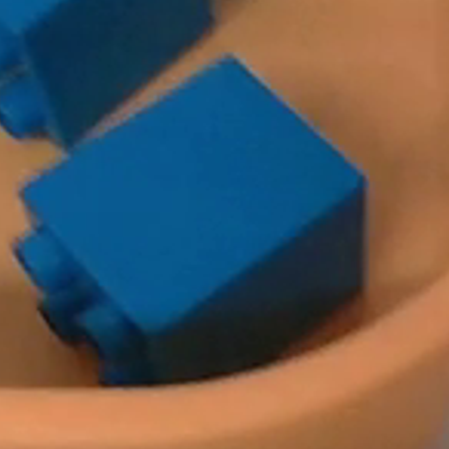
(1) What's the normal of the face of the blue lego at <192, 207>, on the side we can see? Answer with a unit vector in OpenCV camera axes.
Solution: x=-0.10, y=-0.56, z=-0.82
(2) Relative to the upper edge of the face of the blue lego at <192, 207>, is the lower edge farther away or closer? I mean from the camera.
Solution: Closer
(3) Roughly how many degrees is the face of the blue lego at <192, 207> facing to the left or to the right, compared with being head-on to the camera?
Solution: 9 degrees to the left
